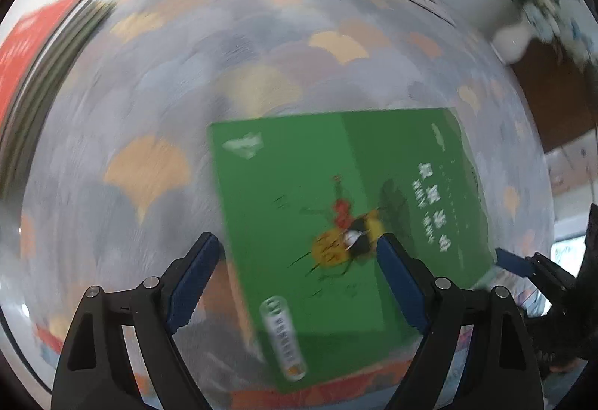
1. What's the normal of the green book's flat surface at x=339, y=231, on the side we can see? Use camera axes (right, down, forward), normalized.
(0.25, -0.14, -0.96)
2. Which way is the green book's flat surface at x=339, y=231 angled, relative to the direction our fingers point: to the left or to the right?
Right
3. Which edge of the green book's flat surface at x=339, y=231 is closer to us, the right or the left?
Left
